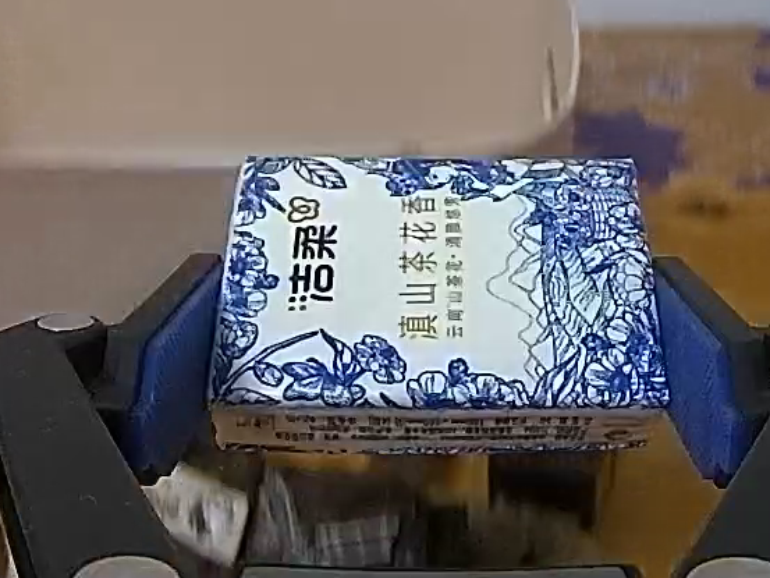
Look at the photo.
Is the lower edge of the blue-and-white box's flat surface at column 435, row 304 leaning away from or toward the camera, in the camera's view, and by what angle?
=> 30° toward the camera
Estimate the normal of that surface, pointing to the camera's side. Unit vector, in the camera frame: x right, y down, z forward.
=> (-0.03, -0.51, -0.86)
